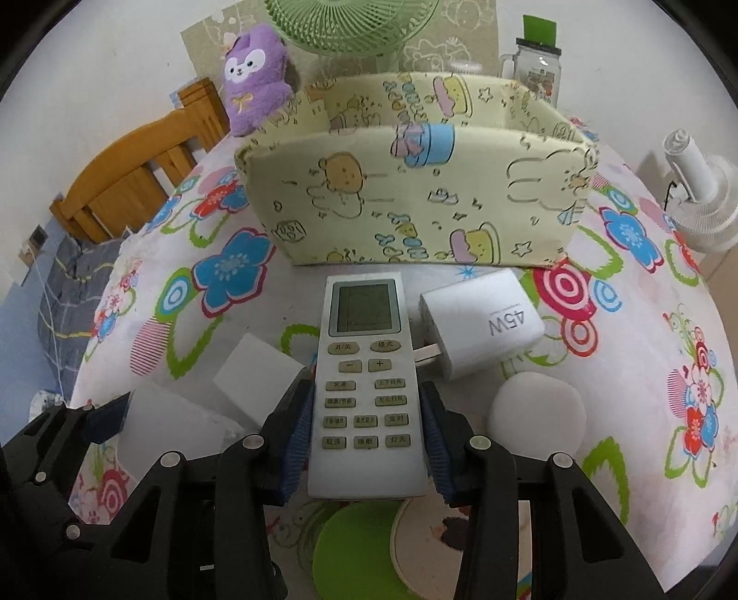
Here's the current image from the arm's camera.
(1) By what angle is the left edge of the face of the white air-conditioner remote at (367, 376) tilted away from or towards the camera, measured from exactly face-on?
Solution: 6 deg away from the camera
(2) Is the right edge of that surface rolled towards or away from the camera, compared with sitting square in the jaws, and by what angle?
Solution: 5 deg towards the camera
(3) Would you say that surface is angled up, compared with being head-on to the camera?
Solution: yes
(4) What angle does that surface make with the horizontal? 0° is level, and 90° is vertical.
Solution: 13 deg
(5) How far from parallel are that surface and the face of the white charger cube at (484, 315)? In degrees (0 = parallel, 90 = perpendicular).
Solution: 13 deg
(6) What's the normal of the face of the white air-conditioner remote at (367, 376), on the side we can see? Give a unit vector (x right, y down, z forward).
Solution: x=-0.08, y=-0.72, z=-0.69
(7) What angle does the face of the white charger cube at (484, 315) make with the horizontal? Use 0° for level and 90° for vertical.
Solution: 0 deg
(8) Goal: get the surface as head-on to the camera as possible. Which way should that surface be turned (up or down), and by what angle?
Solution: turn it 31 deg down
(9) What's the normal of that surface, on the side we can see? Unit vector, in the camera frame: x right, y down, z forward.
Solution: x=-0.15, y=-0.54, z=-0.83
